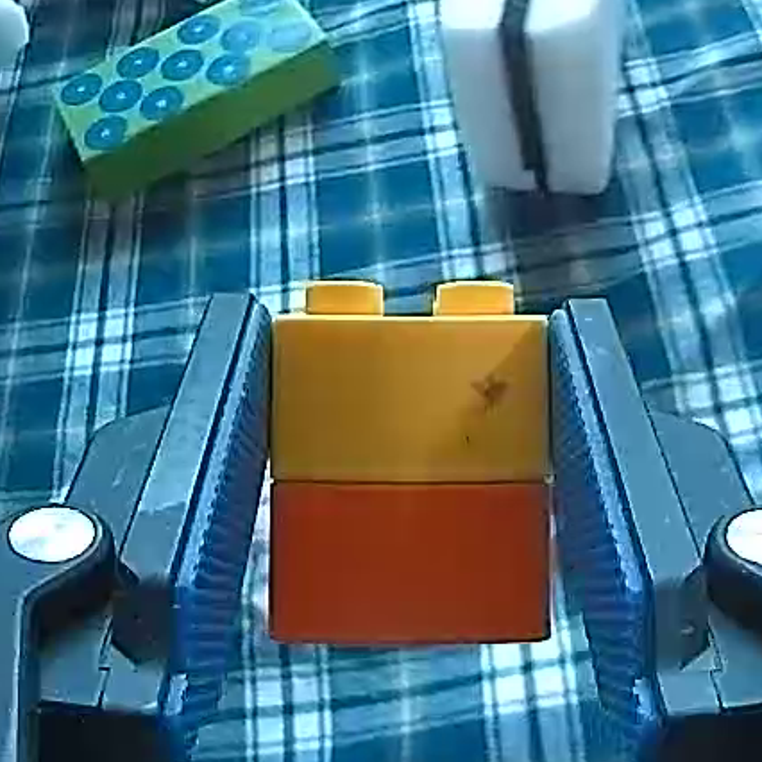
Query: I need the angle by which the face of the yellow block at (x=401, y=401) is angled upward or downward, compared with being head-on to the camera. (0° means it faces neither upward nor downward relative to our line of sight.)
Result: downward by 10°
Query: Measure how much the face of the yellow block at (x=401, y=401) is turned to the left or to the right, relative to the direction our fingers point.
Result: to the right by 2°
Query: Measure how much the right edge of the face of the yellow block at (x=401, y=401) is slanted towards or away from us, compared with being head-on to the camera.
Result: away from us by 2°
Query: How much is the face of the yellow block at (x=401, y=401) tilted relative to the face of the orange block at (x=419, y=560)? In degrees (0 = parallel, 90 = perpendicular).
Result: 1°
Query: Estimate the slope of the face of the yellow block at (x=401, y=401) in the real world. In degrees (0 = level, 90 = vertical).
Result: 39°
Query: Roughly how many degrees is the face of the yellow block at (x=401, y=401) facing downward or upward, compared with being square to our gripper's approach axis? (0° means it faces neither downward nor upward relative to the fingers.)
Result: upward by 24°
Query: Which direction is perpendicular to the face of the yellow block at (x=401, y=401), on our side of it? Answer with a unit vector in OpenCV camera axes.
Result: (0.02, 0.15, -0.99)
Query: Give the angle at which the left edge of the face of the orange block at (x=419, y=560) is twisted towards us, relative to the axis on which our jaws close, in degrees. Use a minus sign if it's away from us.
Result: 1
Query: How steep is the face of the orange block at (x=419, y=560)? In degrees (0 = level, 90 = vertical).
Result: 39°
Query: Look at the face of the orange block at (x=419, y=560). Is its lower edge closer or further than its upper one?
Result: further
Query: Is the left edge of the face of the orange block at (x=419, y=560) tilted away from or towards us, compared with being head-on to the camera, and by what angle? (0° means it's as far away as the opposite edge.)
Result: towards us by 2°
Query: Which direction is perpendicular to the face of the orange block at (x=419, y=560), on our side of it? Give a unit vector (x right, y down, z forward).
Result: (0.01, 0.15, -0.99)
